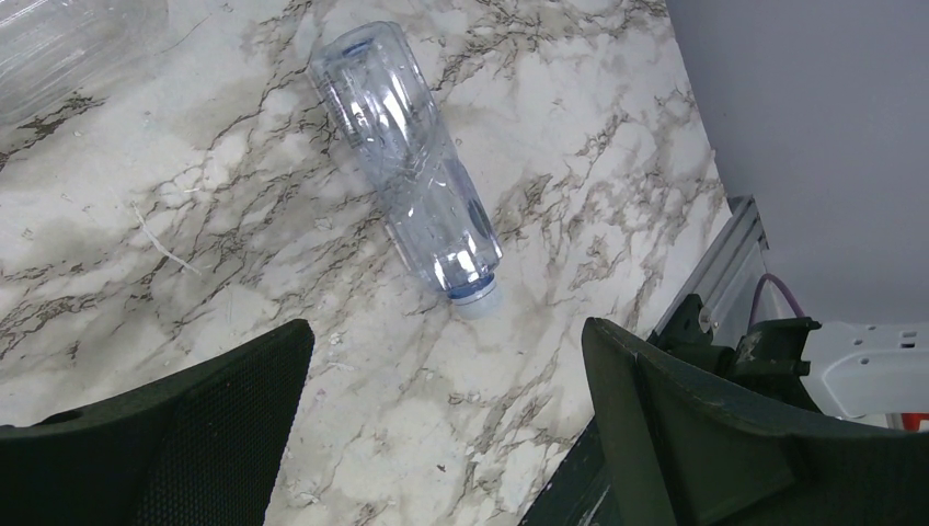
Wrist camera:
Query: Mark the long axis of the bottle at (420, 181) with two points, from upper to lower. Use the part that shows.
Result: (345, 33) and (487, 313)
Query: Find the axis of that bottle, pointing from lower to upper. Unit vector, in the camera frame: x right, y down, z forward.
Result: x=-0.44, y=-0.87, z=-0.24
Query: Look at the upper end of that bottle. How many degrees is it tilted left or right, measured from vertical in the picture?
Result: Left by 27 degrees.
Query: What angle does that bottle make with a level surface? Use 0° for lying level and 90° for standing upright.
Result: 3 degrees.
